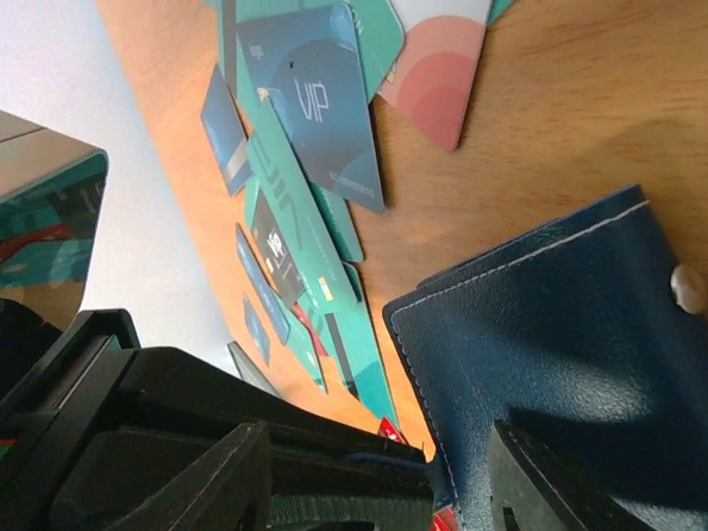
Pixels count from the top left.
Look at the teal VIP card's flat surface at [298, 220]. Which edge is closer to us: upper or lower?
upper
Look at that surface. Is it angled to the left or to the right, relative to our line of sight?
left
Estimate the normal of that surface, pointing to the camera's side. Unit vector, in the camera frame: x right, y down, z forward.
(-0.84, 0.36, -0.39)
